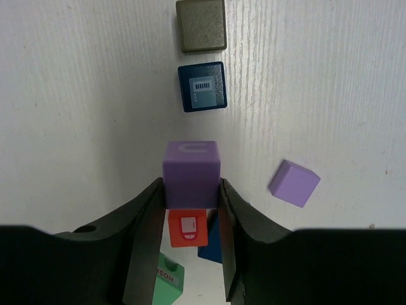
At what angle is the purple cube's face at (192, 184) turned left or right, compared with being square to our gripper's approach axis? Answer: right by 3°
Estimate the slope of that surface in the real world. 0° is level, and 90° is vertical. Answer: 7°
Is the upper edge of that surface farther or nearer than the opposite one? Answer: nearer
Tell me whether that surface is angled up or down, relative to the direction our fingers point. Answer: up
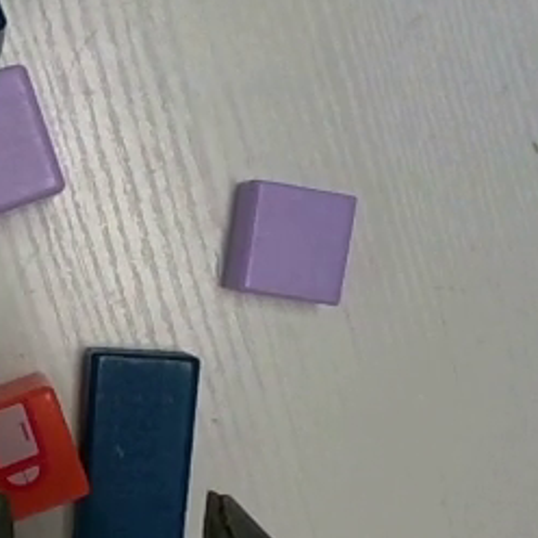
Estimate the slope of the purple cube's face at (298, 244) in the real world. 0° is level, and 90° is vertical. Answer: 1°
